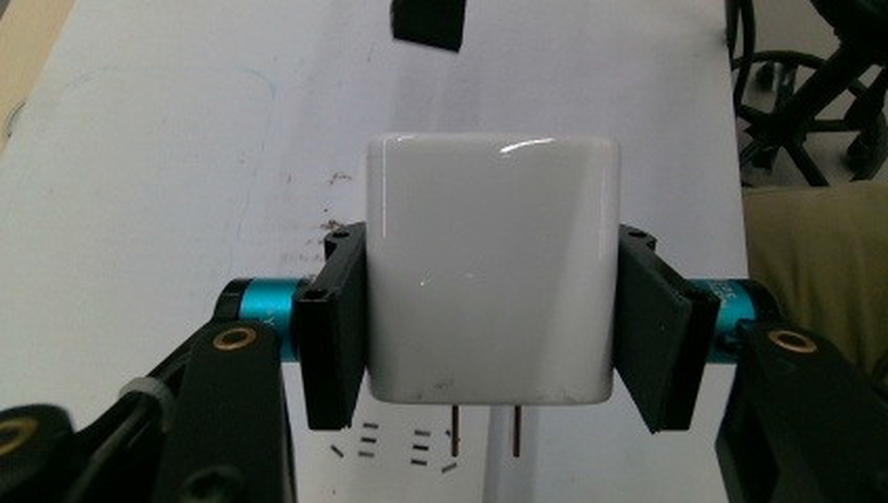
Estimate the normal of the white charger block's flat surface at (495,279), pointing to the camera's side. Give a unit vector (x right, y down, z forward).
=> [-0.05, 0.07, -1.00]
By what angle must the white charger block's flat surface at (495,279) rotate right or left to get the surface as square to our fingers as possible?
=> Turn it 3 deg right.
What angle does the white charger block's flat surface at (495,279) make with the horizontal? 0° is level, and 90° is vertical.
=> 22 deg.
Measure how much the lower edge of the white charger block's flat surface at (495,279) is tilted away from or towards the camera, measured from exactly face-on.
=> 7 deg away.
